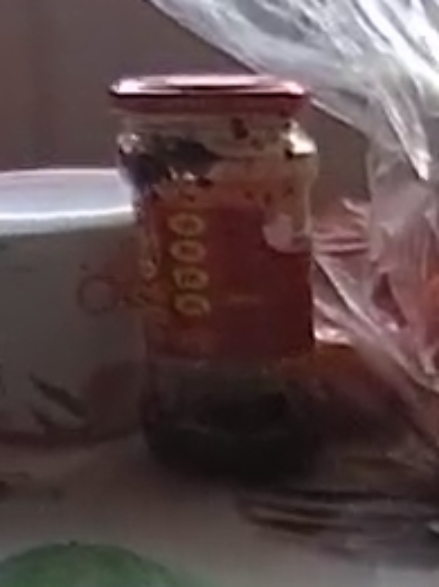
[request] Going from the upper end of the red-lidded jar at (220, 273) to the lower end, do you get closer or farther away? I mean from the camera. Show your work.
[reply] Ends: lower (224, 473); upper (209, 75)
Axis, upper to lower (right, down, forward): x=0.00, y=0.98, z=0.22
Result: farther away
